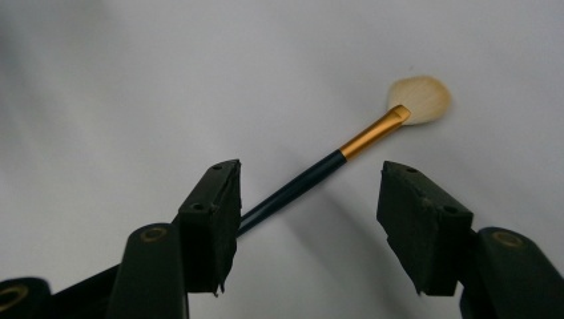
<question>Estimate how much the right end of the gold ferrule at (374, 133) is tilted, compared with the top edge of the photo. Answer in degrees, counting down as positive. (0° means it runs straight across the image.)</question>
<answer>-35</answer>
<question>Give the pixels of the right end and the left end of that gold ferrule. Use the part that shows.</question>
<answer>(408, 109) and (343, 154)</answer>
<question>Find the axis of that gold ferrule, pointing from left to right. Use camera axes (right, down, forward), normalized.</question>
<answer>[0.82, -0.57, 0.00]</answer>
